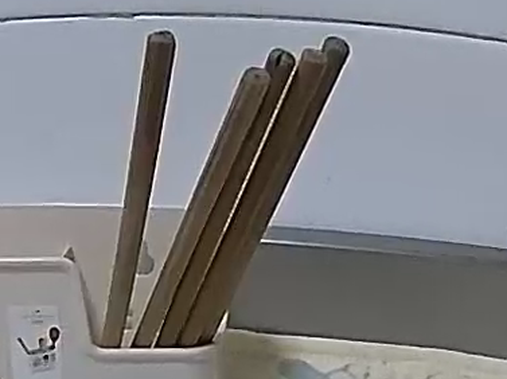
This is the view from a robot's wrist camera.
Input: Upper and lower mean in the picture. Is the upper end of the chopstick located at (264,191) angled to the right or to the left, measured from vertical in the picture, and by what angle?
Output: Right by 24°.
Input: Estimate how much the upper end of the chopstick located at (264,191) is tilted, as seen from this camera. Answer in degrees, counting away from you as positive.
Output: -41
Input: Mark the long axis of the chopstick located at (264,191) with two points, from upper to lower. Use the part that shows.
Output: (333,37) and (193,347)
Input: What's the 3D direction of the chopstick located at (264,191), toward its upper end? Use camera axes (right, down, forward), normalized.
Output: (0.32, -0.71, -0.63)
